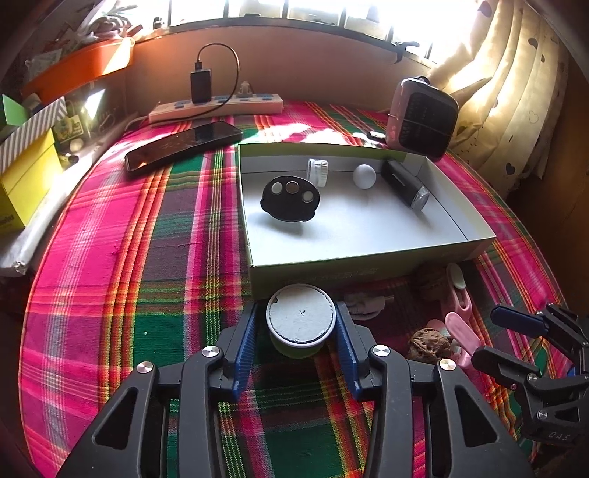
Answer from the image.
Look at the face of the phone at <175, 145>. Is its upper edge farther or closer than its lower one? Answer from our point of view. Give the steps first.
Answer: Normal (right, down, forward): (0.11, -0.66, -0.74)
Result: Farther.
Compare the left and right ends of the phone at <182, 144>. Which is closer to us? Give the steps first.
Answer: Ends: left <126, 166>; right <242, 129>
Axis, right to left (right, down, forward): (-0.78, 0.40, -0.48)
Result: The left end.
